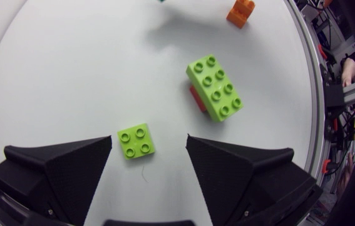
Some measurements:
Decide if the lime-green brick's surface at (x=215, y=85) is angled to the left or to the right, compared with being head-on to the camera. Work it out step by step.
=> Normal (right, down, forward): [0.11, -0.16, -0.98]
Result: Right.
